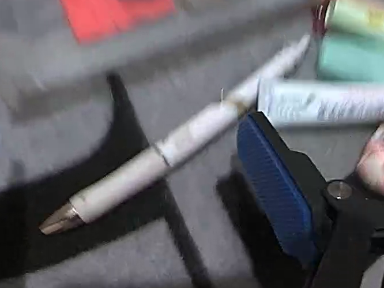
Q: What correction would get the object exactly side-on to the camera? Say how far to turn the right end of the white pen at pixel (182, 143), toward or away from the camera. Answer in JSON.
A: {"turn": "toward", "degrees": 18}
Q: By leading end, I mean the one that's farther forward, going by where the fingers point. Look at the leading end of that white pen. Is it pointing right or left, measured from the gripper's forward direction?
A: Right.
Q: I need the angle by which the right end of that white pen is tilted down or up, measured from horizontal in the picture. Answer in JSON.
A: {"direction": "up", "degrees": 36}
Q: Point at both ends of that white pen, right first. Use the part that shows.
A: (310, 37) and (42, 232)
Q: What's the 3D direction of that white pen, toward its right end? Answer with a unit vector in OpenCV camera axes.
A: (0.77, -0.58, 0.27)
